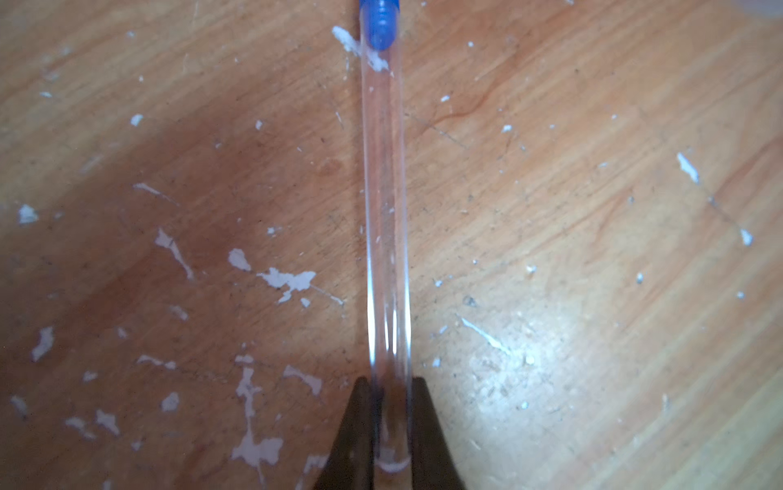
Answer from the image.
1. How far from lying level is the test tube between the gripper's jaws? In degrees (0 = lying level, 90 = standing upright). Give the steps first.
Ends: upper <378, 0>; lower <396, 488>
Axis, lower to upper (right, down, forward): (-0.04, -1.00, 0.08)
Up: (0.01, -0.08, -1.00)
Result: 0 deg
